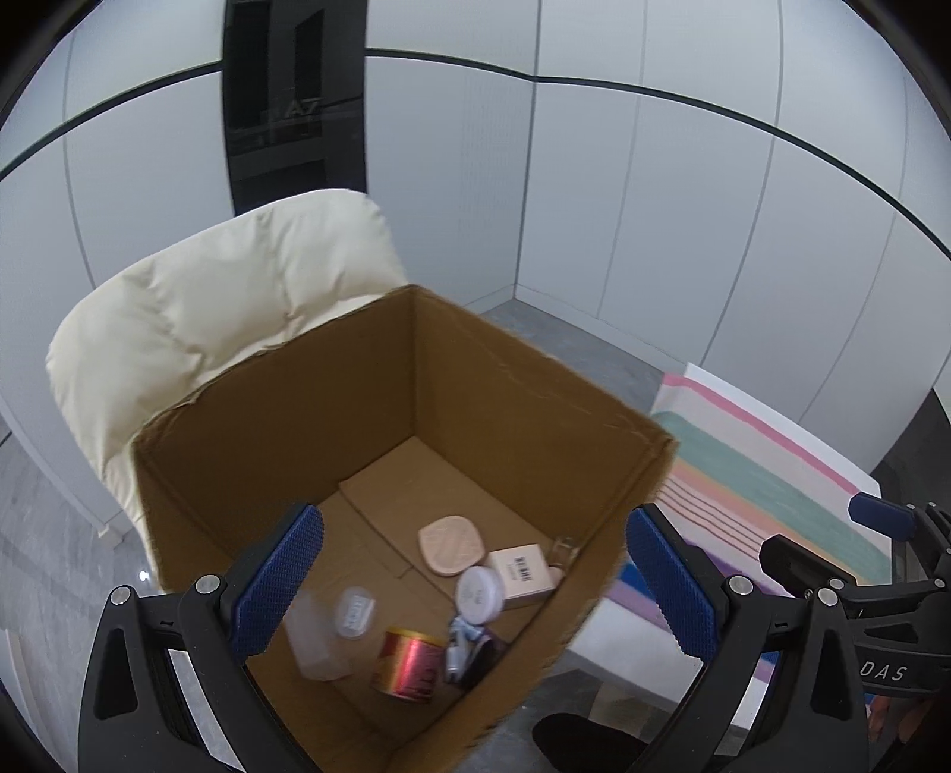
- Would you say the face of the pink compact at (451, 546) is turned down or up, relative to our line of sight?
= Up
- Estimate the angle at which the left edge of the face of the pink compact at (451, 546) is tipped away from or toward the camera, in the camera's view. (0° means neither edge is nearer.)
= 5° toward
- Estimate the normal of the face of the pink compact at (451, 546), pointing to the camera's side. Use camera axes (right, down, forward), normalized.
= x=0.13, y=-0.76, z=-0.63
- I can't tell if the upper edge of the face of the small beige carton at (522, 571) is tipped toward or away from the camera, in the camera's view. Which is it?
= Away
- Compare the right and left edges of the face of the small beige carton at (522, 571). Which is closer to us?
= Left
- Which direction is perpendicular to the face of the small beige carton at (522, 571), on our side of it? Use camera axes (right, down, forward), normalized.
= x=0.11, y=-0.76, z=-0.64
